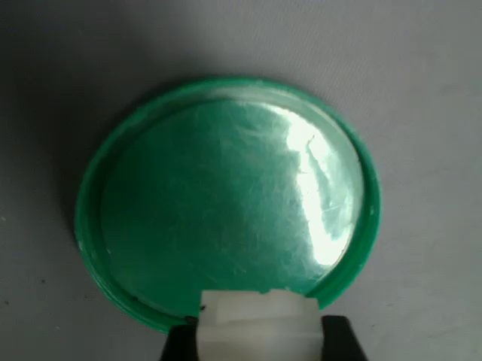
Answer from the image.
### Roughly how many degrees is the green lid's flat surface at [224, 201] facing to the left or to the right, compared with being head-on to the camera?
To the right by 5 deg.

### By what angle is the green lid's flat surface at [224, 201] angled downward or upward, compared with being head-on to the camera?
Downward by 26 deg.

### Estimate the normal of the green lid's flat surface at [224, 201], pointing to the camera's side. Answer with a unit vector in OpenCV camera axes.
(0.11, 0.39, -0.91)

